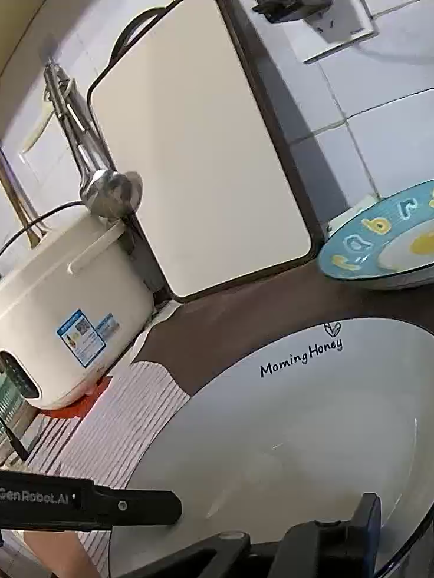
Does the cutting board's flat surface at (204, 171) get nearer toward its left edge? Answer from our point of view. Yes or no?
No
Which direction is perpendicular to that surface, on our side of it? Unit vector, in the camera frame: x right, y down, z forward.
(-0.62, 0.44, -0.65)
